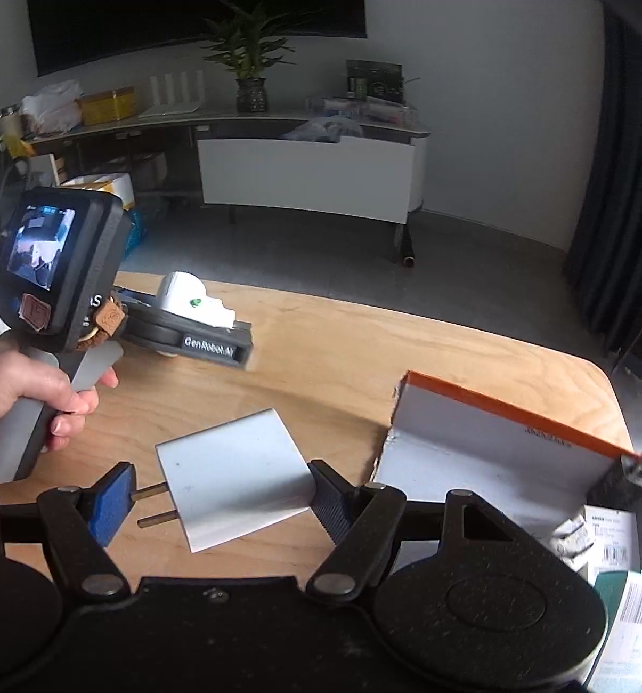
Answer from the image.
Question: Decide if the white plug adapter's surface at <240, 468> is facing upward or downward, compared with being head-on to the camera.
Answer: Upward.

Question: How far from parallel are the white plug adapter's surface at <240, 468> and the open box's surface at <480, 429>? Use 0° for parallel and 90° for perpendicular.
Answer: 77 deg.

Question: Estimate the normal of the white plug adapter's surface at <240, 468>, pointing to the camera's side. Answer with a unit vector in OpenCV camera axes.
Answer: [0.15, -0.68, -0.72]

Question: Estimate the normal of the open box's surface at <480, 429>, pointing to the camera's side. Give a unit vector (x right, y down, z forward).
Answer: [-0.33, 0.47, -0.82]

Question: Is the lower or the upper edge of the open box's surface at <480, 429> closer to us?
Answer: The upper edge.

